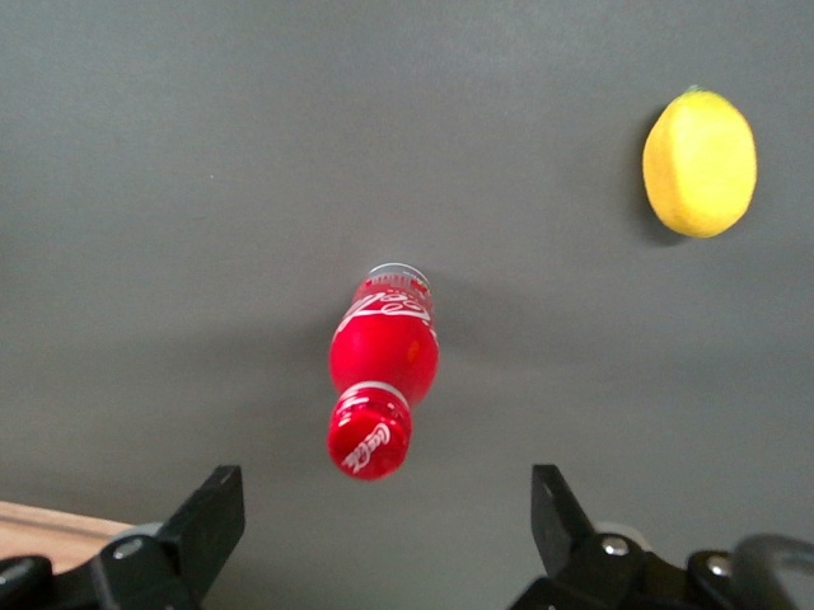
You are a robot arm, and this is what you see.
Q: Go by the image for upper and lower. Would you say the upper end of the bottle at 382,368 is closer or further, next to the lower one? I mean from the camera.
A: Further.
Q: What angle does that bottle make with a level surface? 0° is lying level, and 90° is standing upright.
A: 77°.
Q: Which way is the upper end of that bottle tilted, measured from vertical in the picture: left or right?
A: Right.
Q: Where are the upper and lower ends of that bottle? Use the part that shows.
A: 404,264 and 359,478
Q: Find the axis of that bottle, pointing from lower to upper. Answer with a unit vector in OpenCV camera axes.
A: x=0.08, y=-0.46, z=0.88
